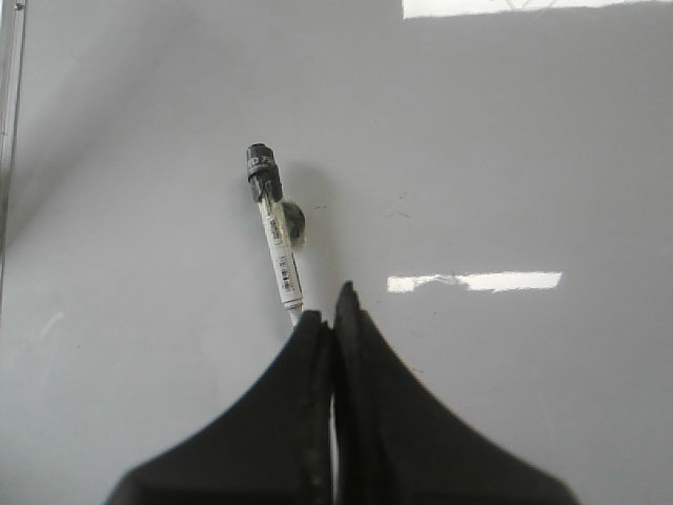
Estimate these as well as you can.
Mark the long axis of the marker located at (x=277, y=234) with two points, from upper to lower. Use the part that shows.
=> (x=256, y=144) and (x=297, y=324)
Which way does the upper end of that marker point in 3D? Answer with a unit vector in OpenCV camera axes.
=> [-0.23, -0.97, 0.02]
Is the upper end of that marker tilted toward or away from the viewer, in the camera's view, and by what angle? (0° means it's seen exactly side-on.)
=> 5 degrees away from the viewer
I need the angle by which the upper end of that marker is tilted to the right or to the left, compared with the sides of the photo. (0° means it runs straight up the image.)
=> 13 degrees to the left
